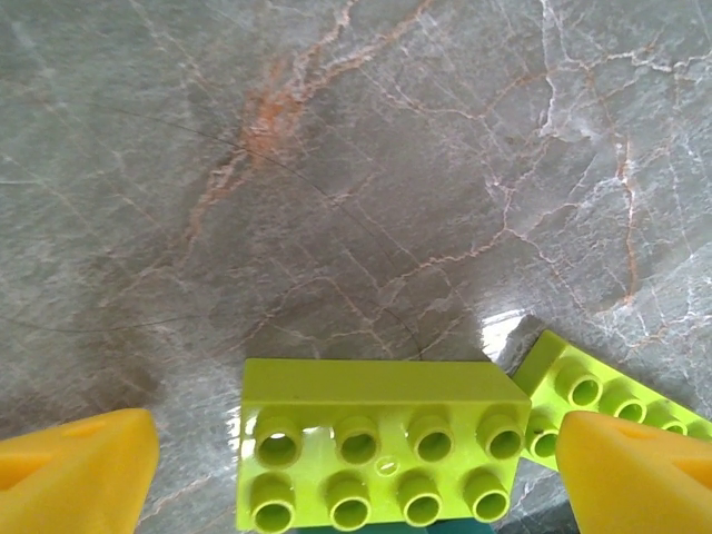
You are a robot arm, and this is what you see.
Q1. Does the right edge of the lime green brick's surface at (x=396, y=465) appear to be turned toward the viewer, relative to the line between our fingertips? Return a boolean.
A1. False

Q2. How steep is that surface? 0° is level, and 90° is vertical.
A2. 2 degrees.

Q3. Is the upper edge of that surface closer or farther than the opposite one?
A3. Closer.

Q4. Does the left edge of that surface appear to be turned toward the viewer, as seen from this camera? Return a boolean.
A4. True

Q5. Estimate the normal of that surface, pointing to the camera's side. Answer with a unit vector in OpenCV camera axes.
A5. x=0.15, y=0.24, z=-0.96

